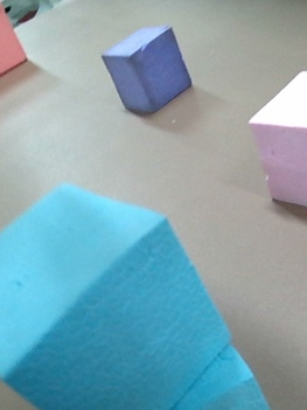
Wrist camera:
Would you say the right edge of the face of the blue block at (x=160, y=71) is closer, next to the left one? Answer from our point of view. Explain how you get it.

Normal (right, down, forward): (0.53, 0.27, -0.81)
Result: Nope.

